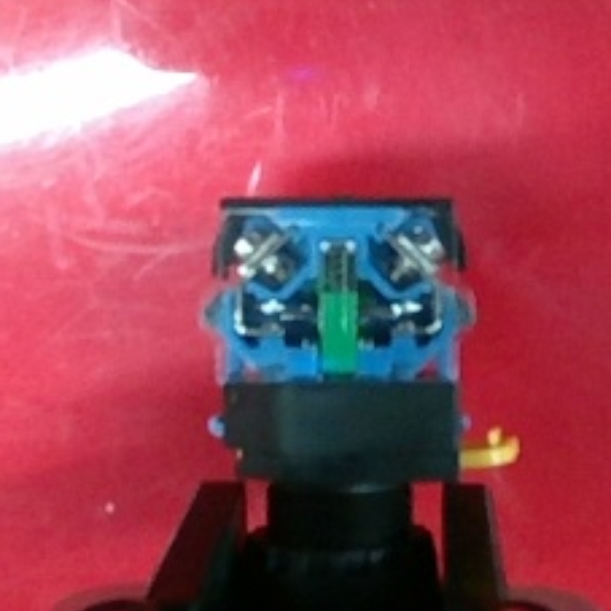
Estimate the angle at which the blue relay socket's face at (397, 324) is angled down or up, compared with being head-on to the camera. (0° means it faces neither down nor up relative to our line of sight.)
up by 4 degrees
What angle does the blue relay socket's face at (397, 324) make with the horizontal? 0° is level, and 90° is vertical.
19 degrees
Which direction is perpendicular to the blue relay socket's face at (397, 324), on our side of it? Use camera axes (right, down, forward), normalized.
x=-0.04, y=-0.09, z=-1.00
